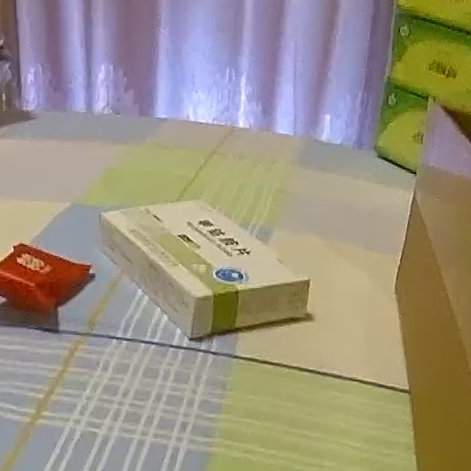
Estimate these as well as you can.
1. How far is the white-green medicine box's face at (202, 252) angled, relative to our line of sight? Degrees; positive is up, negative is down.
65
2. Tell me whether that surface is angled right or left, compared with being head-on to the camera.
right
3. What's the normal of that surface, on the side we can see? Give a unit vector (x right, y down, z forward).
x=0.10, y=-0.91, z=-0.39
